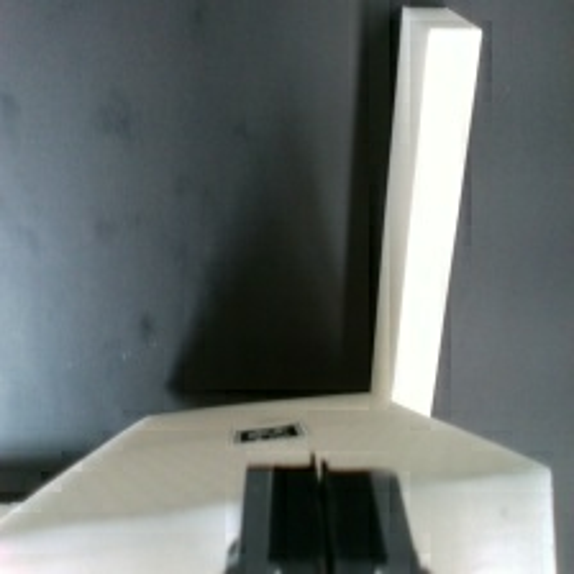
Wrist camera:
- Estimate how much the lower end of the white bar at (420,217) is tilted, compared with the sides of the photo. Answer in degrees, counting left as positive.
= 6
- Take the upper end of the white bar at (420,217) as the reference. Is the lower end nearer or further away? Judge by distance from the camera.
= further away
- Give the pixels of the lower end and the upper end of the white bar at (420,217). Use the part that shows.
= (398,408) and (444,8)
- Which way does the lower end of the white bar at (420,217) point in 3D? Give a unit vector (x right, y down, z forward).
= (-0.03, 0.88, 0.48)
